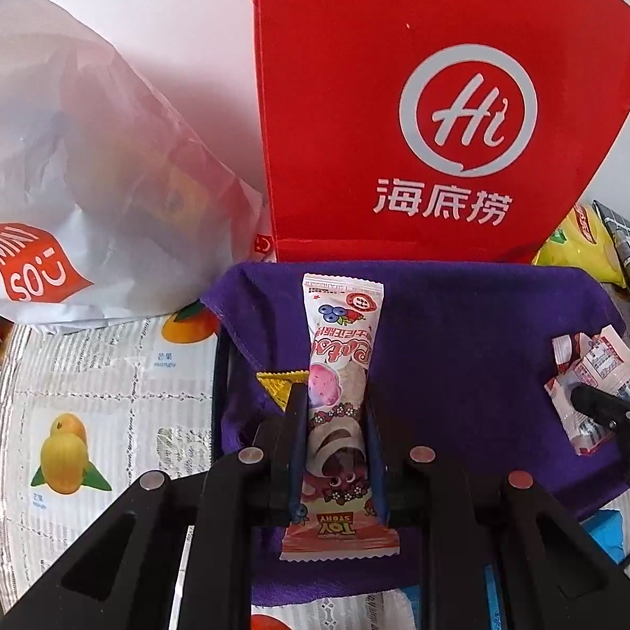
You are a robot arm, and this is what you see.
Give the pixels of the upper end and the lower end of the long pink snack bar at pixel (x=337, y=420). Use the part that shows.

(x=343, y=274) and (x=330, y=563)

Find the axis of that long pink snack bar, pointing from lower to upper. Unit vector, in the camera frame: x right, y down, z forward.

(0.08, -0.80, 0.60)

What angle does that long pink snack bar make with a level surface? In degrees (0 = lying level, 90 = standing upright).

6°

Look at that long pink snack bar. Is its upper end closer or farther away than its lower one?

farther away

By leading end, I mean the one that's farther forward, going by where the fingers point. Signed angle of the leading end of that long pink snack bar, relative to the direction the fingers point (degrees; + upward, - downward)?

37

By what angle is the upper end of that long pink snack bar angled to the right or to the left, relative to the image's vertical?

3° to the right

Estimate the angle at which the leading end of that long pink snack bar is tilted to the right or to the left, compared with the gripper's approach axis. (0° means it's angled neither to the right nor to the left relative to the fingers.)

4° to the right

